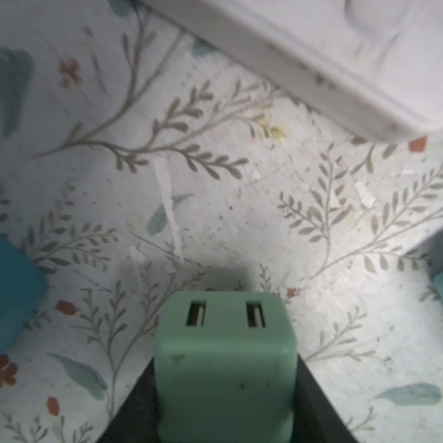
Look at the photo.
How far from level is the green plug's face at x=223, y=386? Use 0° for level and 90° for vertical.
5 deg.

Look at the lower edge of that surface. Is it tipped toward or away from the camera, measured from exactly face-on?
Away.

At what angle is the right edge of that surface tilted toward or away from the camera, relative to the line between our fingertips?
1 deg toward.

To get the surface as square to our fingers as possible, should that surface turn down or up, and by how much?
Turn it 17 deg down.

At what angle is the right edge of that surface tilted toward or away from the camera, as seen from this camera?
1 deg toward.

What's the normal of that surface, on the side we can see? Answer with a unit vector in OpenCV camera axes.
x=-0.02, y=0.17, z=-0.98

